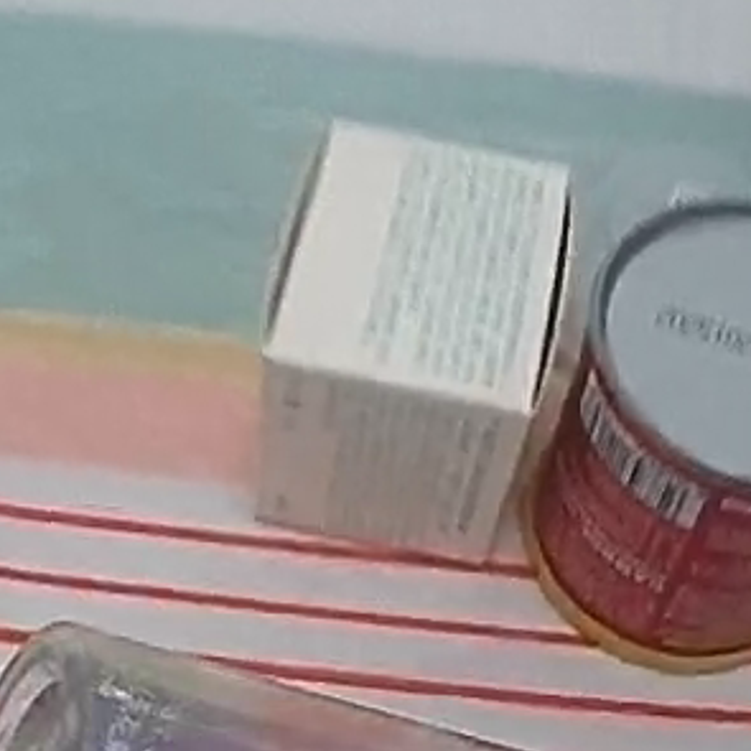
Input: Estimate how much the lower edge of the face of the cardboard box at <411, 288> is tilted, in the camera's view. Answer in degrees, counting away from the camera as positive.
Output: -37
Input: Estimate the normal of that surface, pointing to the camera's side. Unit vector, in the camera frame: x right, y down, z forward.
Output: [0.08, -0.55, -0.83]
